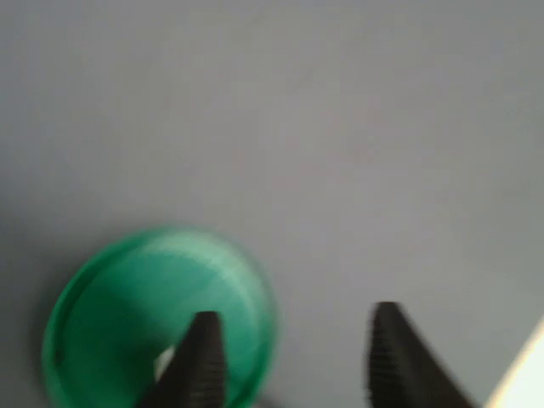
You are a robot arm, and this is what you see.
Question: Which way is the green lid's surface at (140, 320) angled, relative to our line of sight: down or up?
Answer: Down.

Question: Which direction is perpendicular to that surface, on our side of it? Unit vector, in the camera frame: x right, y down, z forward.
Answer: (0.27, 0.11, -0.96)

